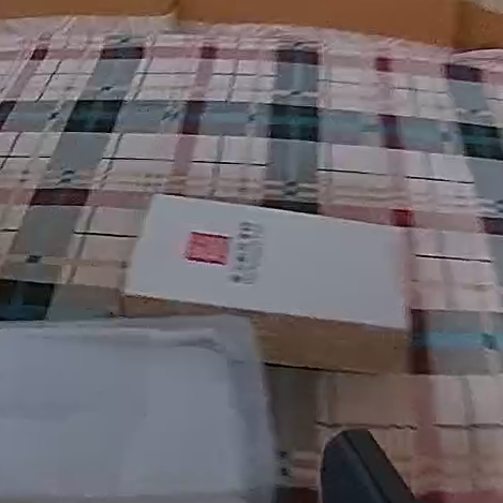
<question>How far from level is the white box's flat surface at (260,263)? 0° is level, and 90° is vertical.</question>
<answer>1 degree</answer>
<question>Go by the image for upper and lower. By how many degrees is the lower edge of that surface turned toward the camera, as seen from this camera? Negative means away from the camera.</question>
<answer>43</answer>
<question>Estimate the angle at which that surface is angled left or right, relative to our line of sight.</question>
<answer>Right by 6 degrees</answer>
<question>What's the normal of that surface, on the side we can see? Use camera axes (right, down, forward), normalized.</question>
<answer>(0.07, -0.69, -0.72)</answer>
